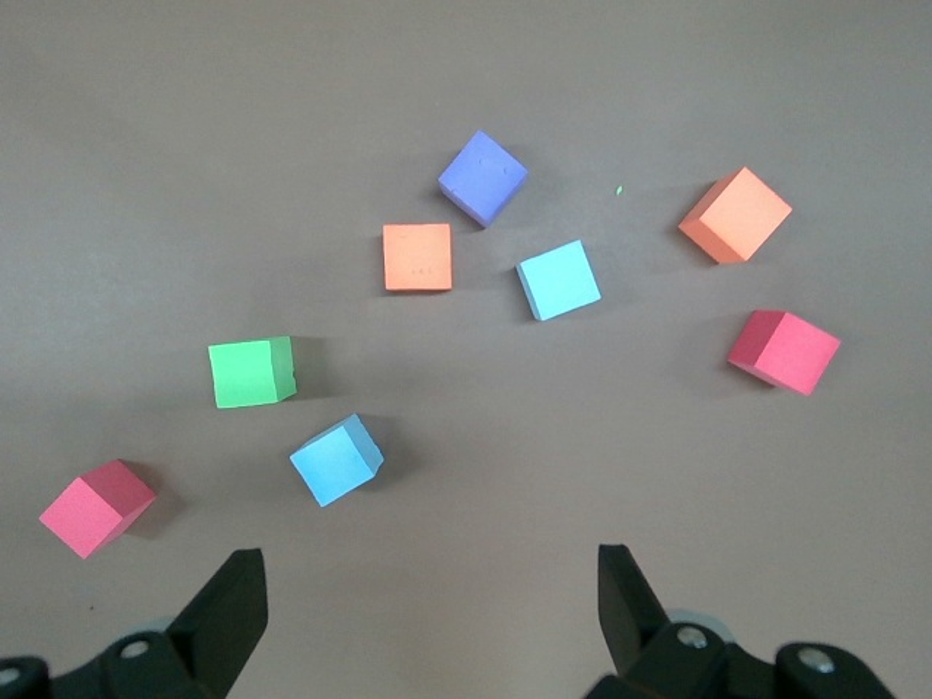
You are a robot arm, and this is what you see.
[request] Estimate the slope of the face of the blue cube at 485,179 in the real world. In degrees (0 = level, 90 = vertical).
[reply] 2 deg.
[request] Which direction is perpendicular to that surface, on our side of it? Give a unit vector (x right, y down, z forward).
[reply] x=-0.05, y=0.06, z=-1.00
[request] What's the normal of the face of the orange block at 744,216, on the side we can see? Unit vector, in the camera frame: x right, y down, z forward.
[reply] x=-0.02, y=0.11, z=-0.99
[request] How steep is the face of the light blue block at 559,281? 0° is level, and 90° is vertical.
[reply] 2 deg.
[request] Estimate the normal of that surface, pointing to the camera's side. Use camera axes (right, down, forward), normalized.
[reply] x=-0.02, y=0.06, z=-1.00
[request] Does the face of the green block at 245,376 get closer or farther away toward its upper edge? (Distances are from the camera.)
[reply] Closer.
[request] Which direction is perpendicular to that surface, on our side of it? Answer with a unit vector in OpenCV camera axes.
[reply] x=-0.02, y=0.09, z=-1.00
